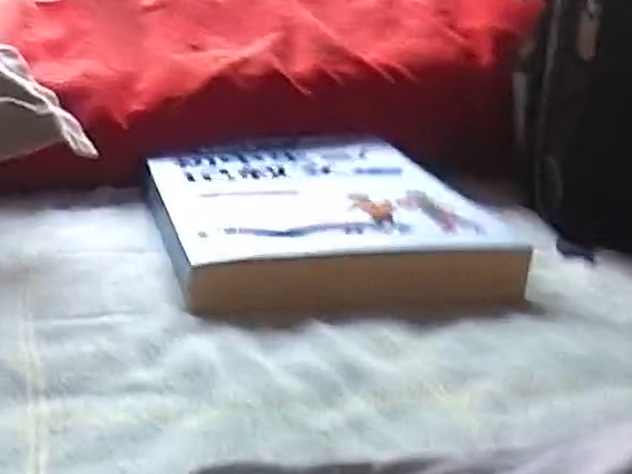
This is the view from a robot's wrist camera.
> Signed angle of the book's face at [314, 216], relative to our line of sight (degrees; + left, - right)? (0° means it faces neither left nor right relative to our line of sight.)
-3
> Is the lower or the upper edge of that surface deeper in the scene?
the upper edge
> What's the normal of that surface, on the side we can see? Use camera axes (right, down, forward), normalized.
(0.02, -0.95, -0.32)
